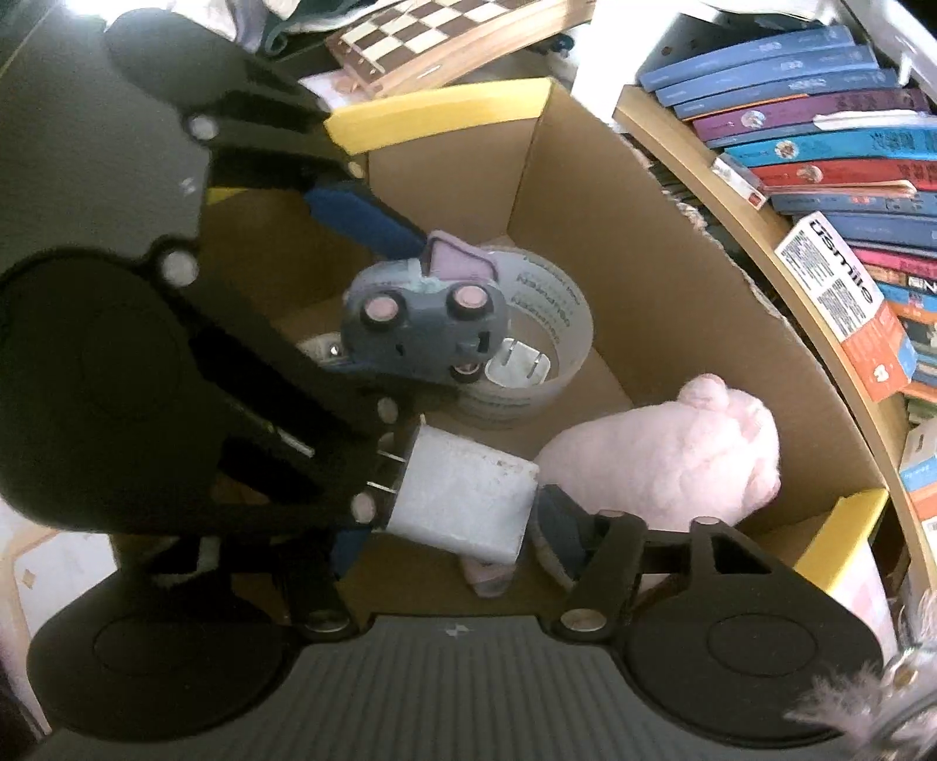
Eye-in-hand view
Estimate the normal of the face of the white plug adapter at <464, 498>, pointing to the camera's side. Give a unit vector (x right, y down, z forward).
[0.15, -0.52, -0.84]
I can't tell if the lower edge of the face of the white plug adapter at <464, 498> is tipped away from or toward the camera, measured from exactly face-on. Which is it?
Toward the camera
